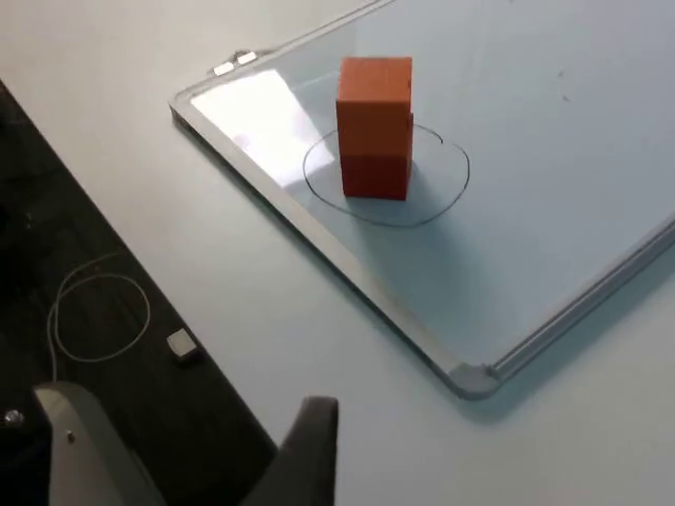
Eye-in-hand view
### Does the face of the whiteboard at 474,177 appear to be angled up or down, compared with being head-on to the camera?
up

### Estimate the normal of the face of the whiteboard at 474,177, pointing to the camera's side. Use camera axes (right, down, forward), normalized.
x=-0.03, y=-0.63, z=-0.78

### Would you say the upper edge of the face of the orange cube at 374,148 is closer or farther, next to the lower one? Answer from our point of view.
closer

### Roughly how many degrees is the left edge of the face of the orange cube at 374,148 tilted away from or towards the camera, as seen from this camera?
away from the camera by 3 deg

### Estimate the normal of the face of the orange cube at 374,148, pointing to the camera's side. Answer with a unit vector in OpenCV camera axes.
x=-0.07, y=0.82, z=-0.57

